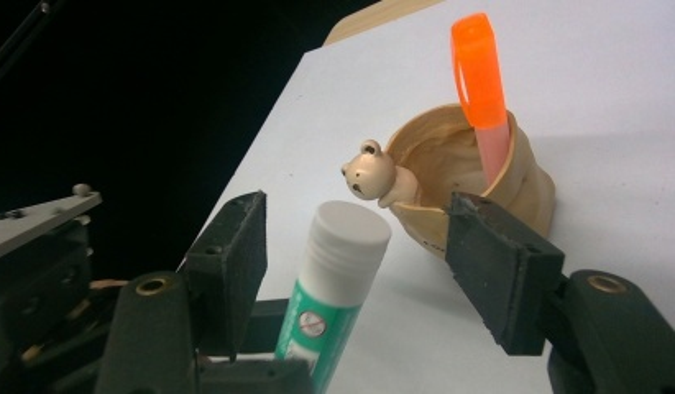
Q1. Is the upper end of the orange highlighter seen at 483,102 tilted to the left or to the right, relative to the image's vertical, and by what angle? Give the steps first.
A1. Ends: upper 464,17; lower 501,182
Result: left by 12°

